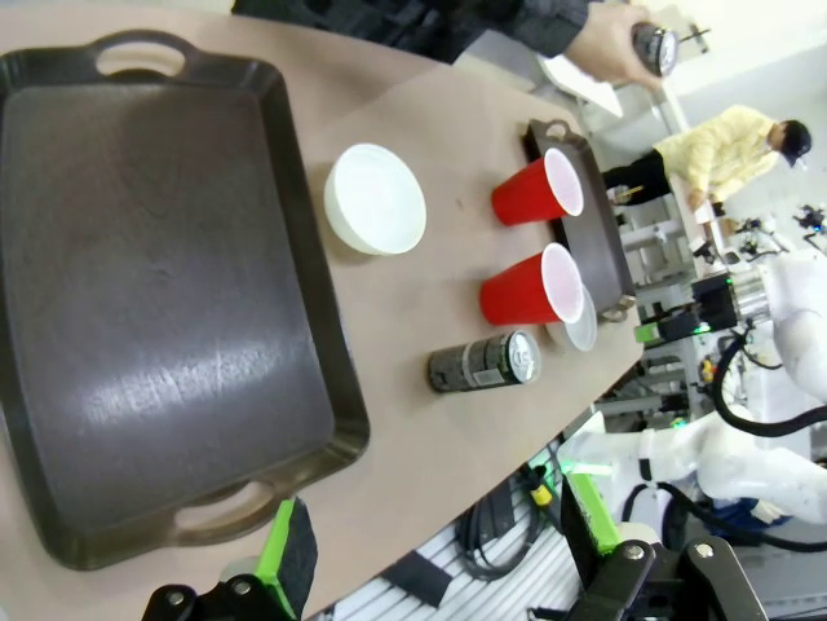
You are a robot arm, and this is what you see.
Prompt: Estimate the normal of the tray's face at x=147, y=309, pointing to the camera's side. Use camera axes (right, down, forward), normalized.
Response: (0.69, -0.20, -0.69)

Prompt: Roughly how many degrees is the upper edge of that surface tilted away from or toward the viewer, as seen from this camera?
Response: 12 degrees away from the viewer

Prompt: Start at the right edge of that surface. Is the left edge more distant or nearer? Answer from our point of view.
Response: nearer

